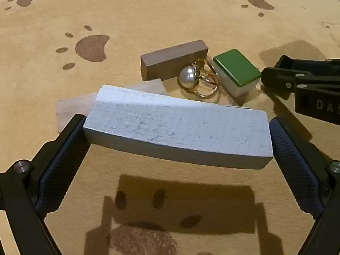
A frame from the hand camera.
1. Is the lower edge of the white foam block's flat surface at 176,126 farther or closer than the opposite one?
closer
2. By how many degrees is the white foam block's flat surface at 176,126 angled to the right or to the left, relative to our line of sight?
to the right by 5 degrees
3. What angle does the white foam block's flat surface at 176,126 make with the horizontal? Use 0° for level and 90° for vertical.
0 degrees
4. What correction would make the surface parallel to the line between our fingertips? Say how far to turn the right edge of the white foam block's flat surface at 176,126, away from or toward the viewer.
turn it toward the viewer by 4 degrees
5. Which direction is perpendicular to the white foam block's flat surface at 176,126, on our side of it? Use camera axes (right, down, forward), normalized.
(0.05, -0.49, -0.87)
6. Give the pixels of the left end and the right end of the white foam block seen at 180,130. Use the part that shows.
87,112 and 274,140
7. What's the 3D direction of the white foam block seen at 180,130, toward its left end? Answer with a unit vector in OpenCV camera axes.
(-0.99, -0.16, 0.03)
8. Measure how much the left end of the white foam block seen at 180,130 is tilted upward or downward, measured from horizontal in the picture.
upward by 9 degrees
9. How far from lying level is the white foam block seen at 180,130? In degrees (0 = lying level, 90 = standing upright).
0 degrees
